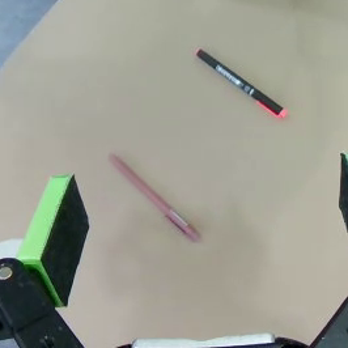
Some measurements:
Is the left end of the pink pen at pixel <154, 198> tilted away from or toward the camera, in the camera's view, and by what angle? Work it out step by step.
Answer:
Ends: left <110, 155>; right <199, 240>
Axis, right to left (right, down, forward): x=-0.72, y=-0.68, z=0.17
Result: Away by 10 deg.
